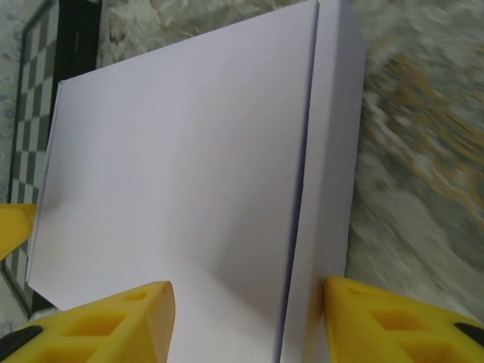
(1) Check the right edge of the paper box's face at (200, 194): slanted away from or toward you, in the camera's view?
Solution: toward
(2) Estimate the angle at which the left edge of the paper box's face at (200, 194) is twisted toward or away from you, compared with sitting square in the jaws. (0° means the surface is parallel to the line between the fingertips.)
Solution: away by 36 deg
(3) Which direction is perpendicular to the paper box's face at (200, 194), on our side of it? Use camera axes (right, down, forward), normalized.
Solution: x=-0.60, y=-0.13, z=-0.79
